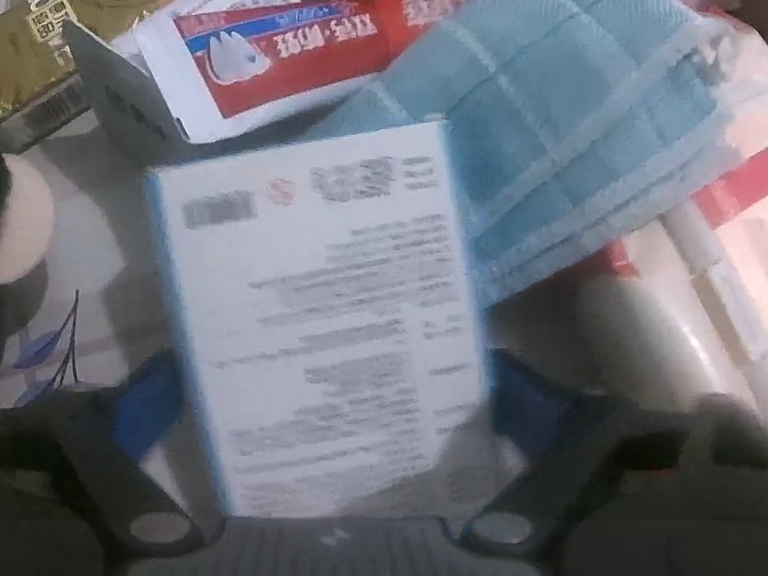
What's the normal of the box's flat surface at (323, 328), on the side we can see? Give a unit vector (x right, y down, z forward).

x=0.15, y=0.11, z=-0.98

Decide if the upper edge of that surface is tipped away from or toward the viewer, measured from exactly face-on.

toward

